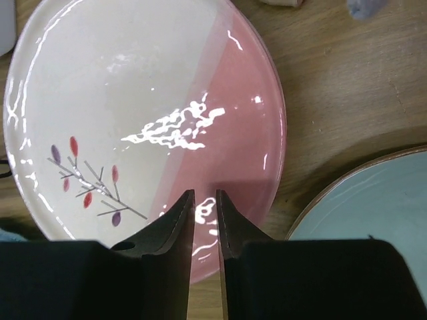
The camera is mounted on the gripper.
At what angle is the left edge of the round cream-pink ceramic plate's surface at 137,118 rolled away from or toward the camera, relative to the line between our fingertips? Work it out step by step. Normal (right, down, forward): (-0.27, 0.16, -0.95)
Line between the fingertips: (1.00, -0.01, -0.01)
Result: 15° away from the camera
